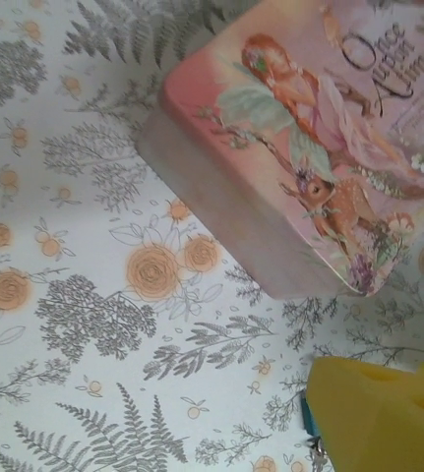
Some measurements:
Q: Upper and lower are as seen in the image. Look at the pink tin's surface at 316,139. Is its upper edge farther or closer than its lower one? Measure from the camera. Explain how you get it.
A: Normal (right, down, forward): (0.40, -0.21, -0.89)
Result: Farther
